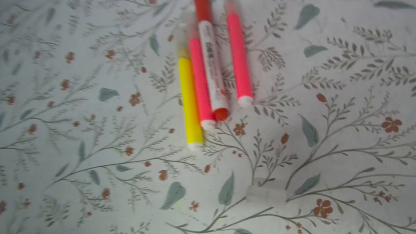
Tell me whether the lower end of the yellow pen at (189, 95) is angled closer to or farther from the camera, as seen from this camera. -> closer to the camera
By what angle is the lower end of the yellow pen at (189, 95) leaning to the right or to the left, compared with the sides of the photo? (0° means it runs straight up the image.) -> to the right by 7 degrees
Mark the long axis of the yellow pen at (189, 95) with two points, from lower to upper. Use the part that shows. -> (196, 150) and (180, 28)
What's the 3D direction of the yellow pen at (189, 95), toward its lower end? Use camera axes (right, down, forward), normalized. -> [0.12, 0.88, -0.46]
